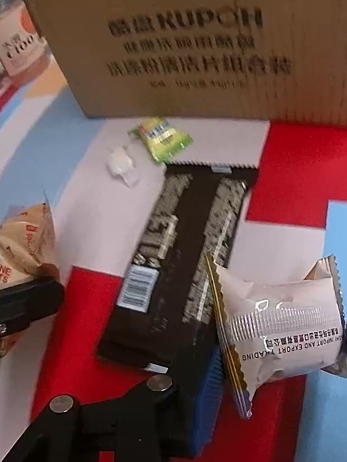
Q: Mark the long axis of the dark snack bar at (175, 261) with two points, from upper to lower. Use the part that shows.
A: (223, 152) and (136, 373)
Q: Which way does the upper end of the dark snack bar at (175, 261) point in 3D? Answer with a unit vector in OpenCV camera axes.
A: x=0.37, y=-0.84, z=0.38
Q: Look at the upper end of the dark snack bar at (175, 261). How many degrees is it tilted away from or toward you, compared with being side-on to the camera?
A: away by 21 degrees
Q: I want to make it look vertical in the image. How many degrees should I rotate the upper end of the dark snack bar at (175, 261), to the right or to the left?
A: turn it left by 21 degrees
